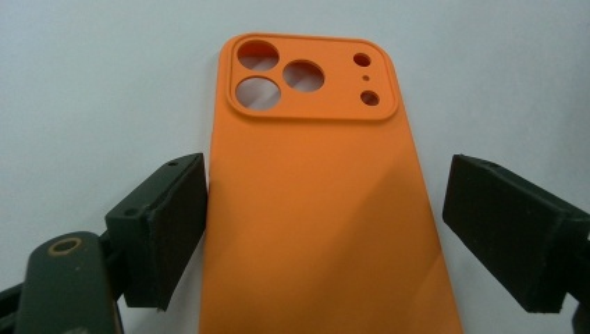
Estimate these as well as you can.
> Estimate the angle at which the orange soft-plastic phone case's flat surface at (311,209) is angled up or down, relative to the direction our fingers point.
41 deg up.
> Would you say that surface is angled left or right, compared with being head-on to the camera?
Right.
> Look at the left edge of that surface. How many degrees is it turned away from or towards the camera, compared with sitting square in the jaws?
6 deg towards.
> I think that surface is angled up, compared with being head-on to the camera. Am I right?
Yes.
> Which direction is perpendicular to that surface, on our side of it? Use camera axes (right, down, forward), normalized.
(0.11, -0.39, -0.91)
